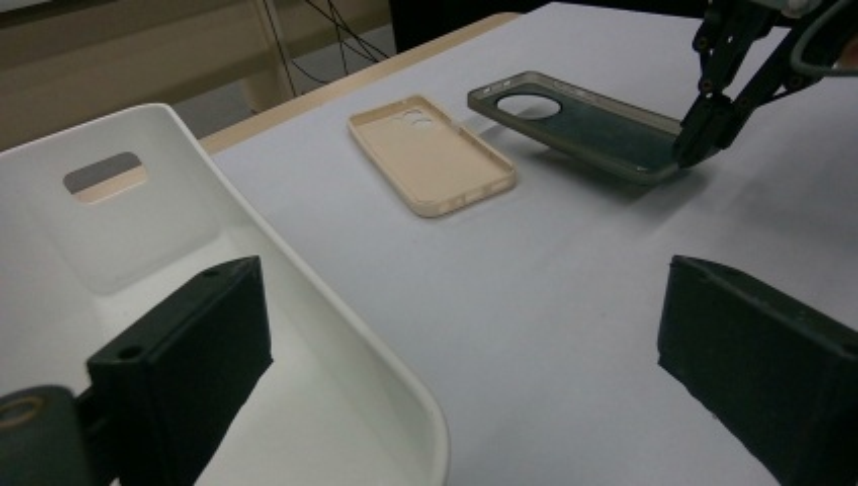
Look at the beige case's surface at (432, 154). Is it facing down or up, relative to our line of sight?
Up.

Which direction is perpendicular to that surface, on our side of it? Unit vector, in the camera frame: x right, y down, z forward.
x=-0.11, y=-0.73, z=-0.67

